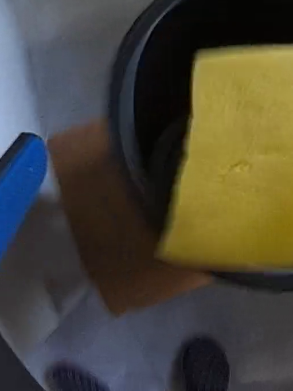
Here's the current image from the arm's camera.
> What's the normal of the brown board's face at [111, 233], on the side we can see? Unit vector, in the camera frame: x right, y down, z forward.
x=0.06, y=-0.10, z=-0.99
